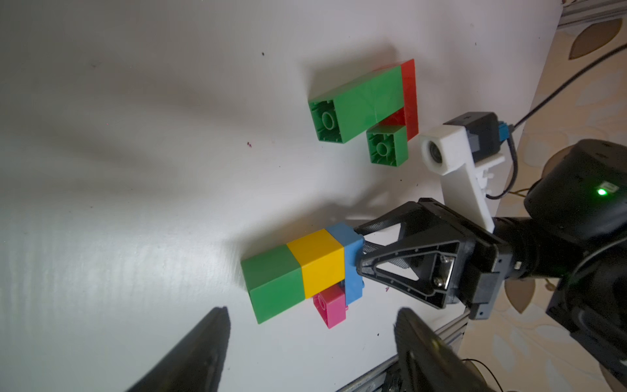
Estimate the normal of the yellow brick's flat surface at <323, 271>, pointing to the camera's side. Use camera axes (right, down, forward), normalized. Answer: (0.51, 0.24, -0.83)
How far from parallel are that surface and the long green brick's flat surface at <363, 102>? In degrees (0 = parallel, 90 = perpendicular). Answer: 4°
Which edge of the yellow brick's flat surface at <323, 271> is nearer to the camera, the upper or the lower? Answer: the upper edge
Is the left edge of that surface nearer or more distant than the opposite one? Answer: nearer
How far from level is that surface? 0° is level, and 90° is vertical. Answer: 5°
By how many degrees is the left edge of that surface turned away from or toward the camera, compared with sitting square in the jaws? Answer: toward the camera by 30°
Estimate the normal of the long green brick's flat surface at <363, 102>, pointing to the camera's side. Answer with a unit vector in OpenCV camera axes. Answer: (0.56, 0.23, -0.79)
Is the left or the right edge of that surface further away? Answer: the right edge
